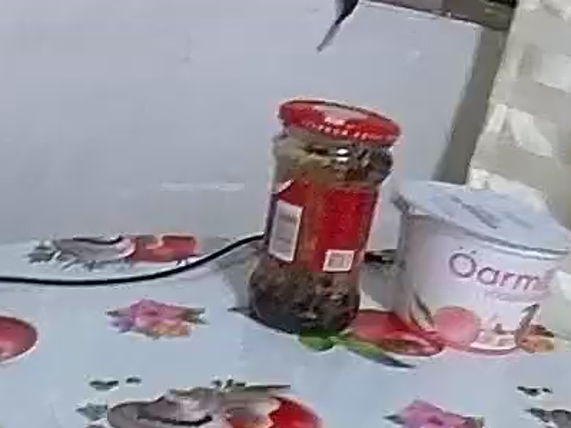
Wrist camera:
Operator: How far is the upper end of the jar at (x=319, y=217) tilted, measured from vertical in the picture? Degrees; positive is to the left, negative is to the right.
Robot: -11
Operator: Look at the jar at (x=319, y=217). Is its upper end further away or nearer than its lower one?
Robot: Nearer.
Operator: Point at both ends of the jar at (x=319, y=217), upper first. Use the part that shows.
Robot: (x=341, y=104) and (x=298, y=333)
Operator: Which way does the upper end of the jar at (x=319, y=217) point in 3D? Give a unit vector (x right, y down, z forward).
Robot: (0.15, -0.94, -0.29)
